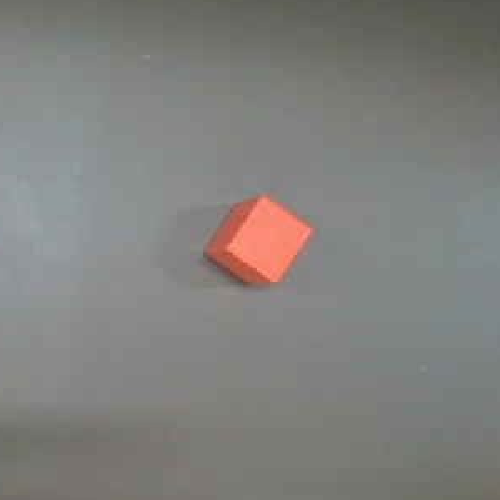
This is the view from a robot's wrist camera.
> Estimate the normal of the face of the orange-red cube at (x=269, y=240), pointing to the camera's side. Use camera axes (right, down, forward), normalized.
x=0.42, y=0.00, z=-0.91
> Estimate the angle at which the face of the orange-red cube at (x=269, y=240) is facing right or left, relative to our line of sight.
26° right
